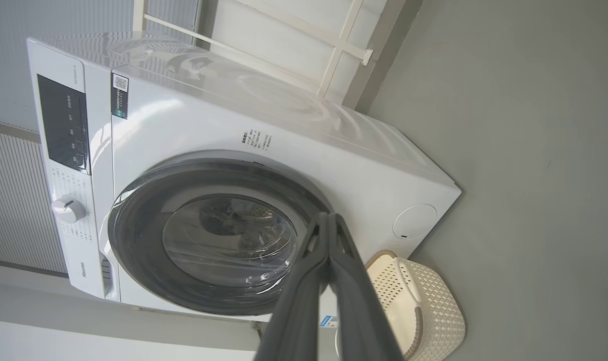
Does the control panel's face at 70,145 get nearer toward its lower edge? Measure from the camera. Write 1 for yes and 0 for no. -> 0
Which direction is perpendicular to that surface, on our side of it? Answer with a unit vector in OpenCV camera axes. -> [-0.02, 0.49, -0.87]
